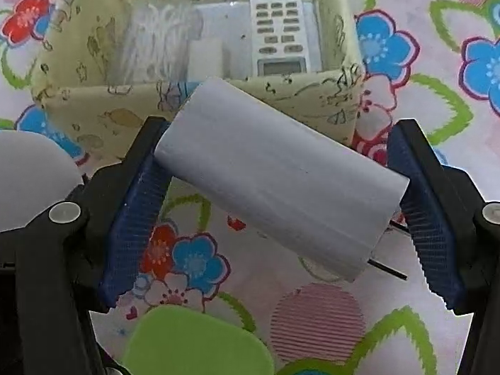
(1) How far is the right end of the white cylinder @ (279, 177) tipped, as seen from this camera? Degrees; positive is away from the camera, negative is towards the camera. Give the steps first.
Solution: Ends: right (382, 238); left (179, 110)
Axis, left to right (right, down, forward): x=0.80, y=0.55, z=-0.23
Result: -12
